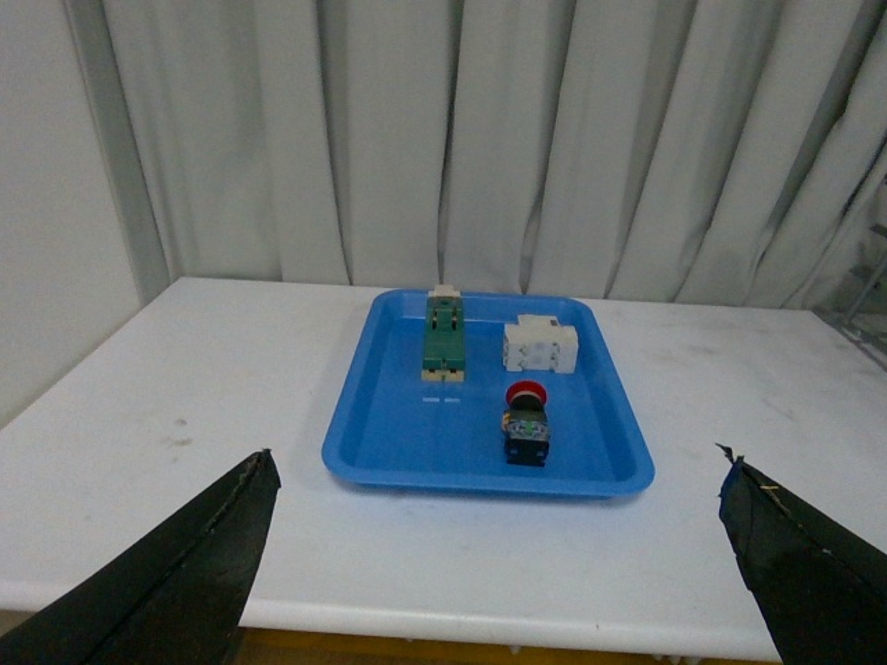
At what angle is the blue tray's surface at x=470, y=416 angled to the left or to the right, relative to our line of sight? To the right by 5 degrees.
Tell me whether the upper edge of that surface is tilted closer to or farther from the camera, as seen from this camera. Farther from the camera.
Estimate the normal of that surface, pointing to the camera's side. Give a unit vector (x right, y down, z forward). (0.02, -0.86, -0.51)
